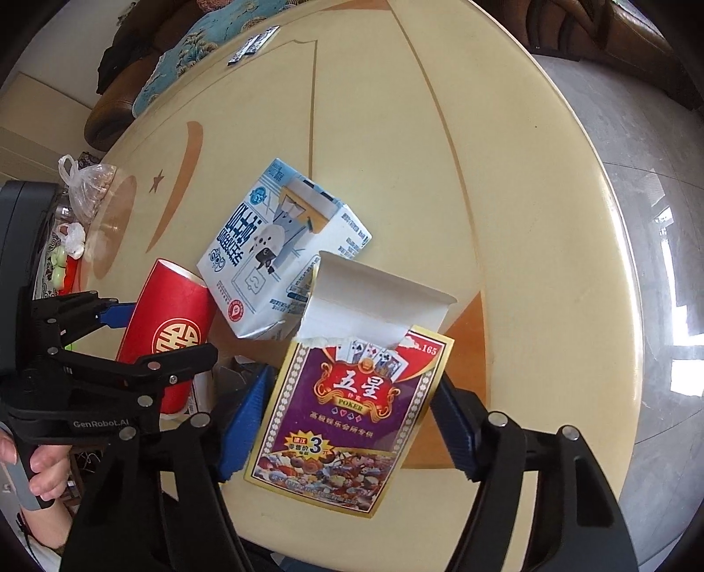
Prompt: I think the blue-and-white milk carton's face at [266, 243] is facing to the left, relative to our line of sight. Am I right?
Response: Yes.

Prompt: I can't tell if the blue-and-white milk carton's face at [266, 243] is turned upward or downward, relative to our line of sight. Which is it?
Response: Up.

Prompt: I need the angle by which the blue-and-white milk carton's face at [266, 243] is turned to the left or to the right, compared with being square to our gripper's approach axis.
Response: 25° left.

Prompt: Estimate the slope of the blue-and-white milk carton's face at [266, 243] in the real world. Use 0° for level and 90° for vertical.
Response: 3°.

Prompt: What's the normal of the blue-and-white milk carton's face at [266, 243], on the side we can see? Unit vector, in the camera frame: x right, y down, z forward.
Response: (-0.37, -0.21, -0.90)

